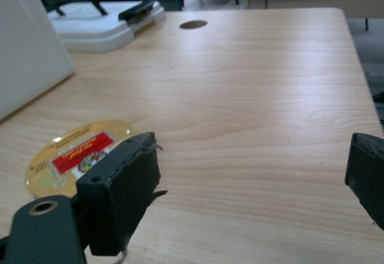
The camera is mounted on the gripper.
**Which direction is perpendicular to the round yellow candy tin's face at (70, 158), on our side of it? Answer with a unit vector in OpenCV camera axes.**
(-0.20, -0.74, -0.64)

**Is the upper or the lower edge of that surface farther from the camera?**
the upper edge

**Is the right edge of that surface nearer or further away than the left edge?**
nearer

